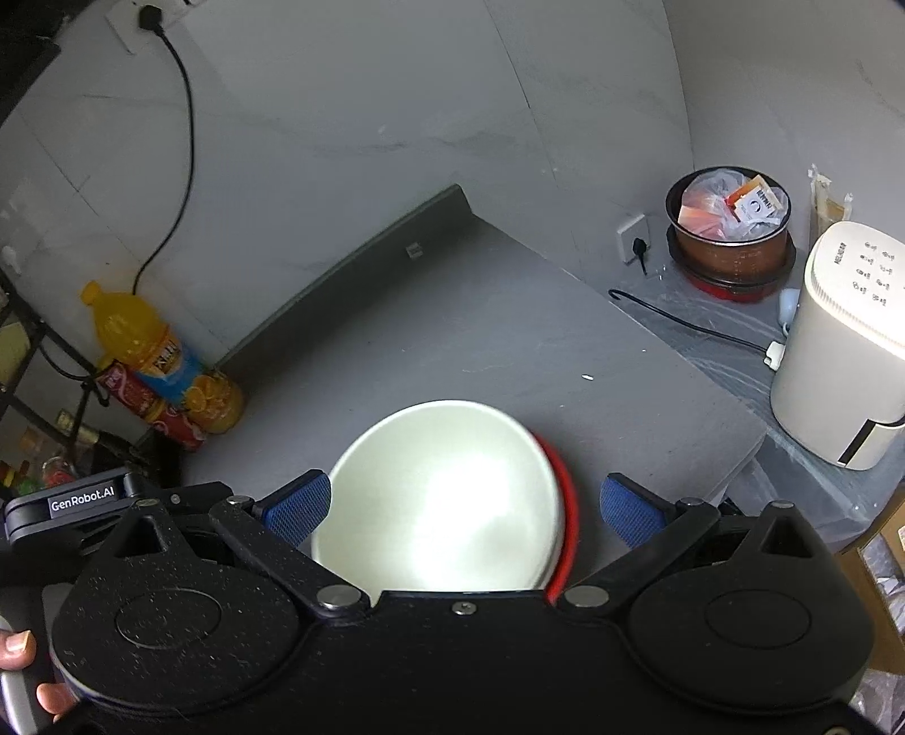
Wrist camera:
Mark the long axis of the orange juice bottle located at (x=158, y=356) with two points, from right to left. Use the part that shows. (x=237, y=420) and (x=85, y=286)
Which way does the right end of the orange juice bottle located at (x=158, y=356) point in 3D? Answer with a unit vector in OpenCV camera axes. (0.47, 0.60, 0.65)
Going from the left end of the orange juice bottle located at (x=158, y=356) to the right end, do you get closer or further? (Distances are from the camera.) further
